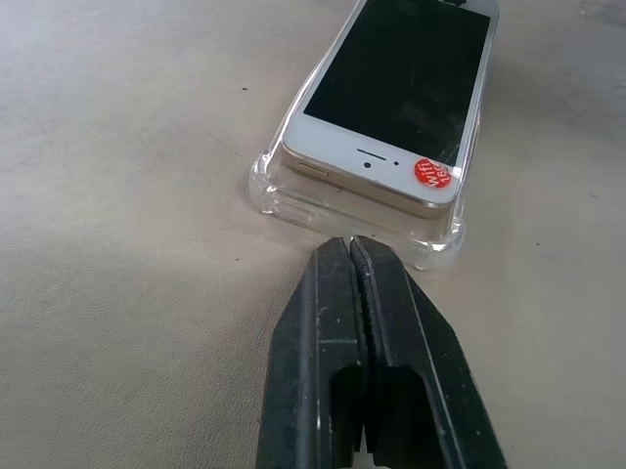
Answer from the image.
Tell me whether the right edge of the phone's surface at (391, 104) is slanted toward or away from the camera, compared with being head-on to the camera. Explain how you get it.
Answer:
Normal (right, down, forward): (0.11, -0.48, -0.87)
Result: Away
